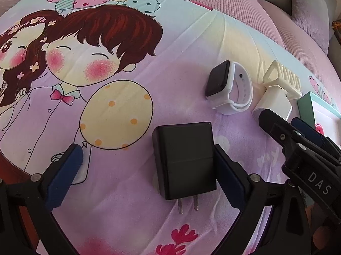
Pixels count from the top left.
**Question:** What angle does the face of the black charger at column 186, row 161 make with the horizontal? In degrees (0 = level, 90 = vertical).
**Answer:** 8°

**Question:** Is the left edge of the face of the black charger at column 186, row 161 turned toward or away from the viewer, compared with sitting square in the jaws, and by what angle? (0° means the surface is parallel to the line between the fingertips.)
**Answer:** toward the viewer by 6°

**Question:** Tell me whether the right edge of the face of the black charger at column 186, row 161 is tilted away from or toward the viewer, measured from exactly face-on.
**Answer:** away from the viewer

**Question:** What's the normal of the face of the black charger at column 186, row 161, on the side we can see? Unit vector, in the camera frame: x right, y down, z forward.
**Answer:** x=0.28, y=-0.12, z=-0.95

